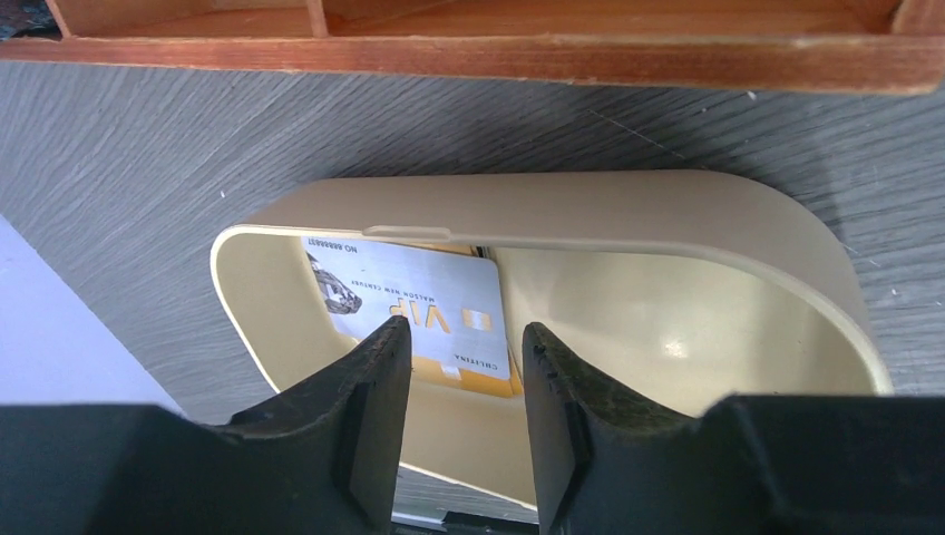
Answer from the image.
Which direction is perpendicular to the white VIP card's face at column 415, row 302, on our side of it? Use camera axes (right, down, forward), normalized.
x=-0.40, y=0.53, z=-0.75
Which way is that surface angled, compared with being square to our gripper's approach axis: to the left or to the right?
left
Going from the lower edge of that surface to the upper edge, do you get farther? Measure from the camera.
no
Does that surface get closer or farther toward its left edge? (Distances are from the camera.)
farther
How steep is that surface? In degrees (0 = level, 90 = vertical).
3°
